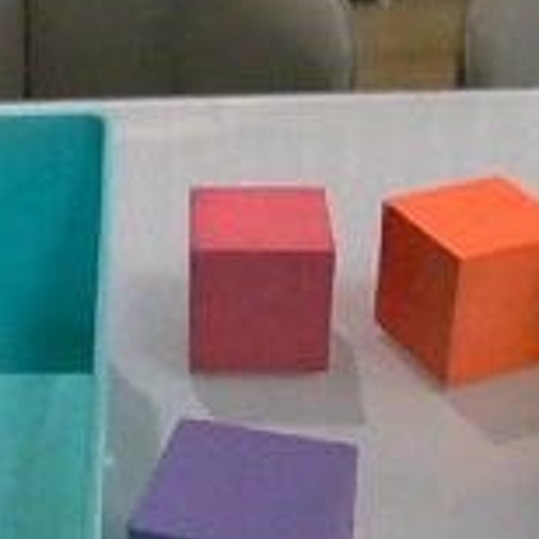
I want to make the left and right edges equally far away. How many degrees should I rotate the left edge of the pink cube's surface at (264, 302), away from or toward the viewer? Turn it away from the viewer by 4°.
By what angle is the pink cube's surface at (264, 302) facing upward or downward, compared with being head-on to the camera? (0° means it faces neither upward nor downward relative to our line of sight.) Down by 32°.
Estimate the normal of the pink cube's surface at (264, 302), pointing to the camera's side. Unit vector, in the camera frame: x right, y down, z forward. [0.06, 0.50, -0.86]
